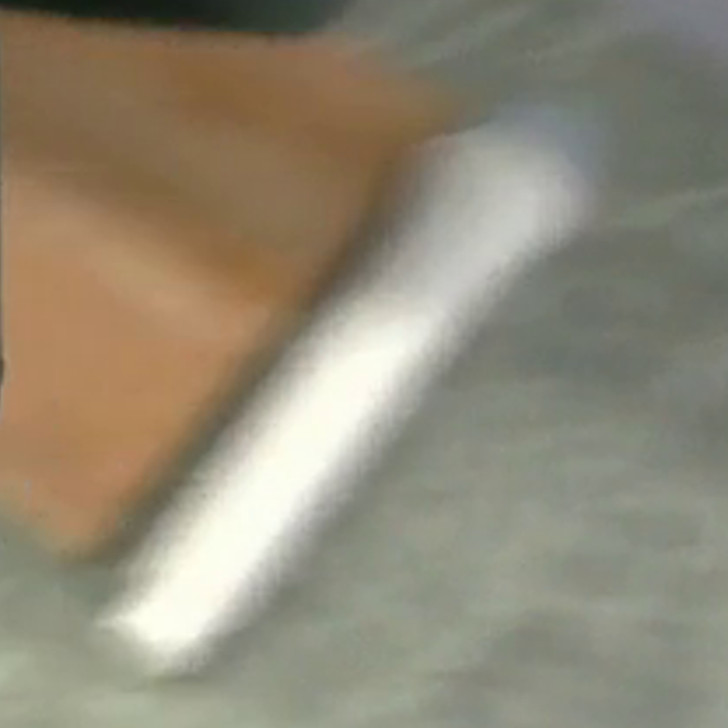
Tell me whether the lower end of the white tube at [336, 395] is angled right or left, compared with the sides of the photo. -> left
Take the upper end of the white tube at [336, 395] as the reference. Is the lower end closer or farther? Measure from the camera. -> closer
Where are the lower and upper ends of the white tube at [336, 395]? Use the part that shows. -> [133, 655] and [560, 109]
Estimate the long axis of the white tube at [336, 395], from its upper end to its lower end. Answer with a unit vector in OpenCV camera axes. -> (-0.51, 0.68, -0.53)
